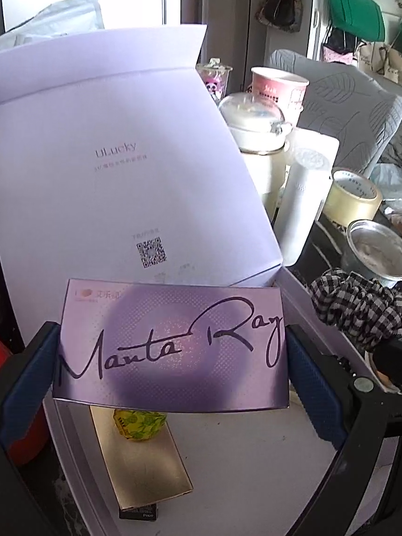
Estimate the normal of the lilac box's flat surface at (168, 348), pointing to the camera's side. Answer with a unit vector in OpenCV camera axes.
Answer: [0.10, -0.42, -0.90]
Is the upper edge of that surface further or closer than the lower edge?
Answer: Further
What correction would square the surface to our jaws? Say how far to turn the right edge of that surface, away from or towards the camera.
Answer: Turn it away from the camera by 1 deg
